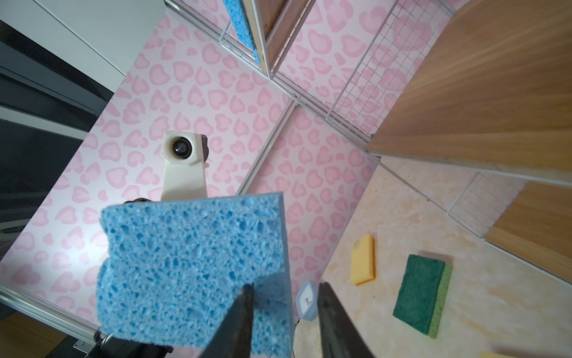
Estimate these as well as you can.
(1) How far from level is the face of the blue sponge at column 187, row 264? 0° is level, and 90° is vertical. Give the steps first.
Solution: Normal (right, down, forward): [-0.23, 0.07, -0.97]
Up: [-0.85, -0.52, -0.12]
Result: 74°
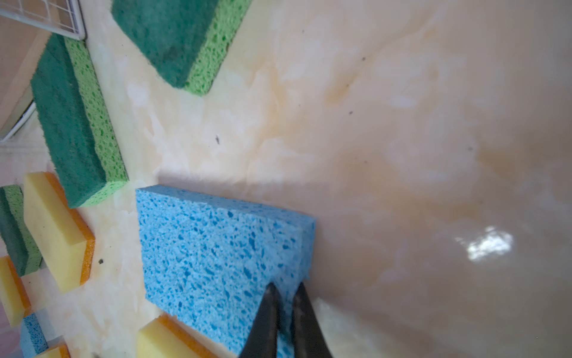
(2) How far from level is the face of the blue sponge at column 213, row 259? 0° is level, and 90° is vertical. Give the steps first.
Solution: Normal (right, down, forward): [-0.43, 0.12, -0.89]
Up: [-0.44, 0.14, -0.89]
Result: 2°
